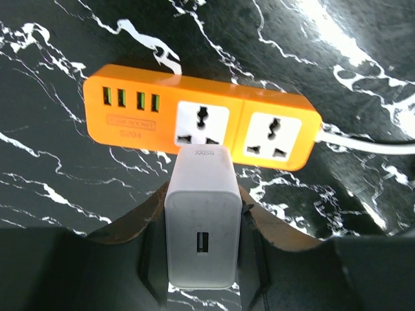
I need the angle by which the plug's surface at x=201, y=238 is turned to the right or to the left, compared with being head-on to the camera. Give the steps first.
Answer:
Normal (right, down, forward): (-0.01, 0.30, -0.95)
Result: 2° left
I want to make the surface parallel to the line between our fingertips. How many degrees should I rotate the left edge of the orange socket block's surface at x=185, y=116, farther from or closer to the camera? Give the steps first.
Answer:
Normal (right, down, forward): (-0.02, 0.52, -0.85)
Line between the fingertips: (1.00, 0.01, 0.00)
Result: turn it 1° closer to the camera
